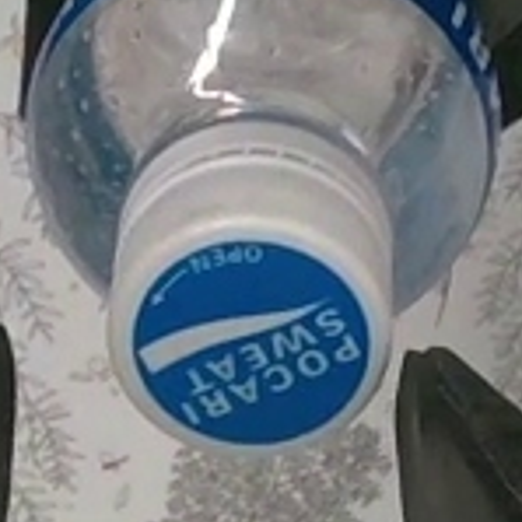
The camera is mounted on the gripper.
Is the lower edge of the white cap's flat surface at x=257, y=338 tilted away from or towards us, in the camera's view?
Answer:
away from us
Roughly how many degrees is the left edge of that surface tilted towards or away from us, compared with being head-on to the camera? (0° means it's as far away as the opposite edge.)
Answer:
towards us by 1 degree
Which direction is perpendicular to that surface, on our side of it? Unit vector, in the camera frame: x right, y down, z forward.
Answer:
x=0.02, y=0.47, z=-0.88
